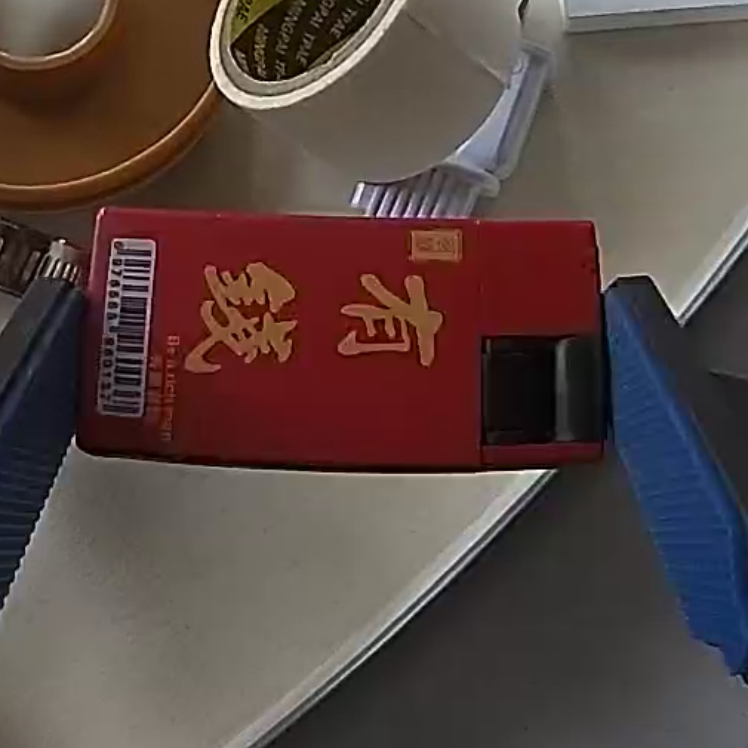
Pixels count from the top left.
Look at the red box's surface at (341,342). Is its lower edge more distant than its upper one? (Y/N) N
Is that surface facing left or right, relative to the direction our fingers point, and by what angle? Left by 1°.
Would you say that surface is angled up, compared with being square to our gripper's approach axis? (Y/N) Y
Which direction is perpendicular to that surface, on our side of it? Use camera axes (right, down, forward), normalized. x=0.02, y=-0.17, z=-0.99
